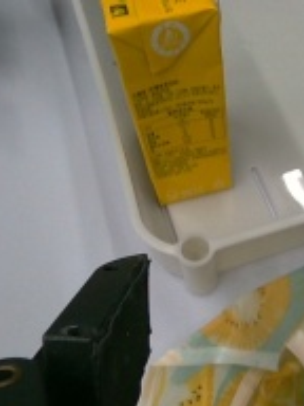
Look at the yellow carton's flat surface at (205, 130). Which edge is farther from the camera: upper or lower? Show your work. Normal (right, down, forward): (0.18, 0.76, -0.62)
Result: the lower edge
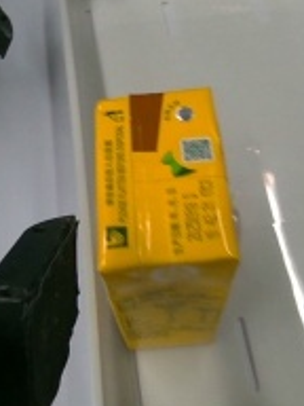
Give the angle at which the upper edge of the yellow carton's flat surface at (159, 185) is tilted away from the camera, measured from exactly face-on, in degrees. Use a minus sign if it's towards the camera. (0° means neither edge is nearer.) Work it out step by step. Normal (right, down, forward): (-0.02, -0.49, -0.87)
Result: 32
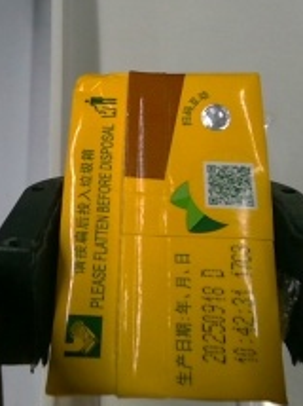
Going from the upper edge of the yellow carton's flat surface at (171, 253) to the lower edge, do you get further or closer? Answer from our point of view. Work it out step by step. Normal (right, down, forward): (0.04, -0.29, -0.96)
Result: closer
